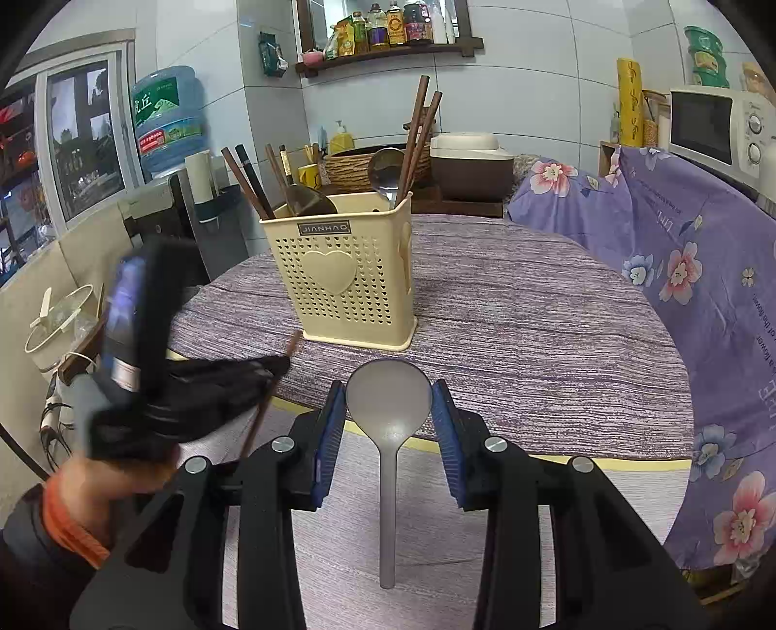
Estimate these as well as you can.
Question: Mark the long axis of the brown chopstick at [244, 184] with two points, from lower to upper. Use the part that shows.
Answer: [266, 221] and [223, 148]

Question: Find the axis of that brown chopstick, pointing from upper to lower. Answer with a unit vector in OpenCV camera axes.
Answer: x=0.41, y=0.73, z=0.54

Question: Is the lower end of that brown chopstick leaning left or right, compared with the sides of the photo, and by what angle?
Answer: 31° right

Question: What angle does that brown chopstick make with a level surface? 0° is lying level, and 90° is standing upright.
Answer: 73°

